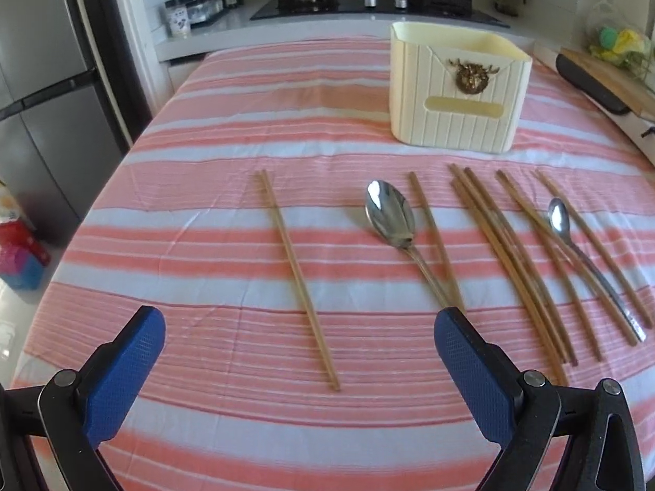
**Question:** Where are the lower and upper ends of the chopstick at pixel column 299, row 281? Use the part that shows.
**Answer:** column 338, row 390 and column 262, row 170

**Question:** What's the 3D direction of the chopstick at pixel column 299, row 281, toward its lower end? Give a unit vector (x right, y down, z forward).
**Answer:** (0.33, 0.73, -0.60)

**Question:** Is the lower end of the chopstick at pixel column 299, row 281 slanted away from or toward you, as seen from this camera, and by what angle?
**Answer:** 38° toward

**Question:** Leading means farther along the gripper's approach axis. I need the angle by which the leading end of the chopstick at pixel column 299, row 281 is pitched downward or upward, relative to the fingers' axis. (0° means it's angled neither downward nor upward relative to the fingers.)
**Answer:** 29° up

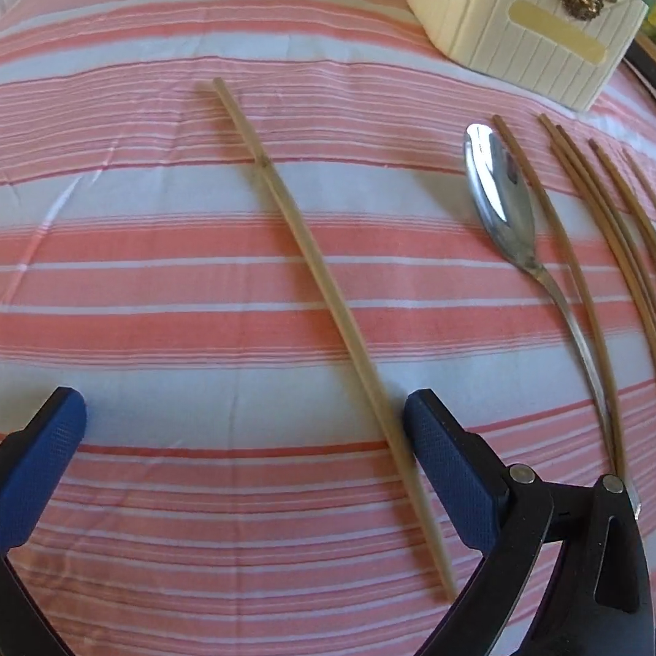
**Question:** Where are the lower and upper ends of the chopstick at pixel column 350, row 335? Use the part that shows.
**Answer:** column 453, row 599 and column 215, row 79

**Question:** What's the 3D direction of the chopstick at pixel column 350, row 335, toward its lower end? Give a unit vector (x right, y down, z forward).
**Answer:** (0.41, 0.89, -0.21)

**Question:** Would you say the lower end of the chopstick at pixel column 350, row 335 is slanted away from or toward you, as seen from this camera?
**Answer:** toward

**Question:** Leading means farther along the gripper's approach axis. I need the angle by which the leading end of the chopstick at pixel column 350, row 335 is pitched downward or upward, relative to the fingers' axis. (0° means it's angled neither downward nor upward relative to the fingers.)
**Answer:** 50° up

